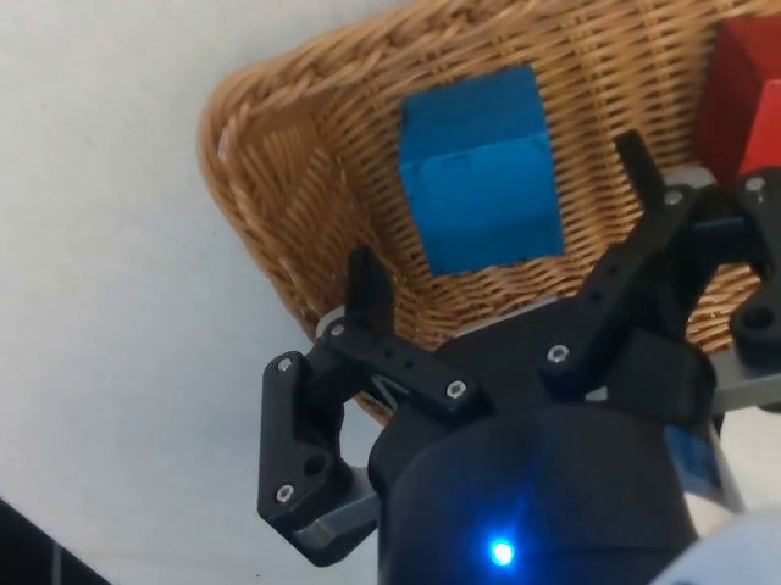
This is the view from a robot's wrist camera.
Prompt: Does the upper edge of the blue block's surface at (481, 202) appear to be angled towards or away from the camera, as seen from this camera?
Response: towards the camera

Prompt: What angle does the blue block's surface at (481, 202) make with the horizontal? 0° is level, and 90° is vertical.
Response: 1 degree

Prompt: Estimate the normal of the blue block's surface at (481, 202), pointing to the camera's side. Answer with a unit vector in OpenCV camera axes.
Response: [-0.06, 0.69, -0.72]

